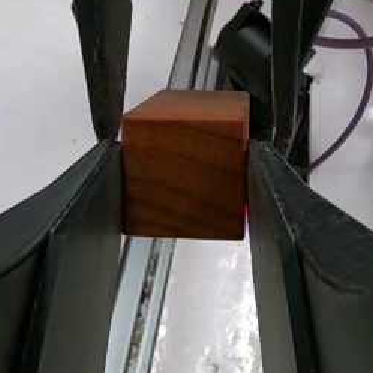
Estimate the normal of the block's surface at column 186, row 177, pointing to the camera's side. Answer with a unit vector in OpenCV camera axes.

[-0.11, 0.32, -0.94]

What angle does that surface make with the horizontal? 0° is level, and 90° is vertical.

56°

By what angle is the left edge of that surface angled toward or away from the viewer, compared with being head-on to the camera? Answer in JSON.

{"direction": "away", "degrees": 6}

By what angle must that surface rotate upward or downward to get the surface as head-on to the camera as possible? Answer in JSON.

{"turn": "up", "degrees": 18}

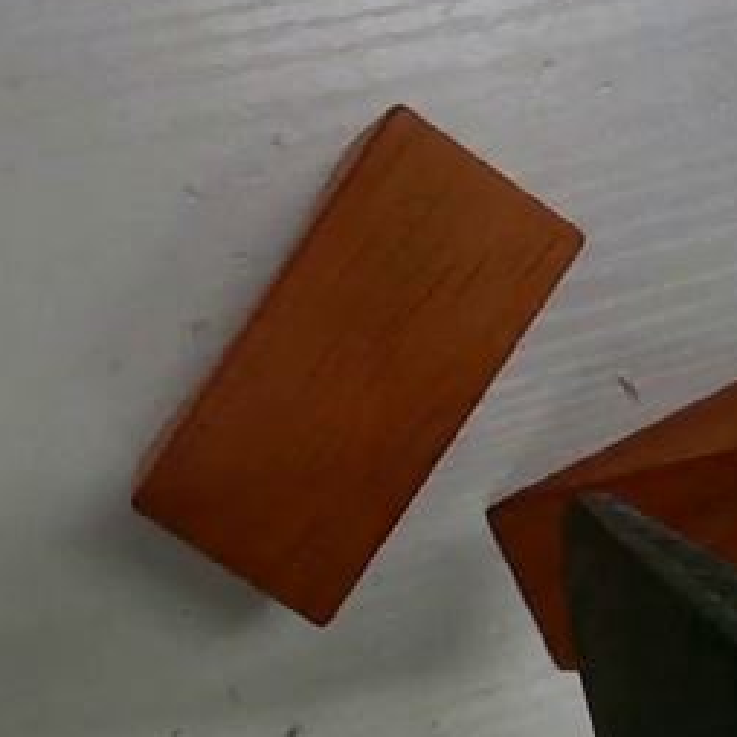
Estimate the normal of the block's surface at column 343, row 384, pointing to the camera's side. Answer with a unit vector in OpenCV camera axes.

[0.15, 0.06, -0.99]

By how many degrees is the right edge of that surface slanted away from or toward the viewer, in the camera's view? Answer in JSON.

{"direction": "away", "degrees": 7}

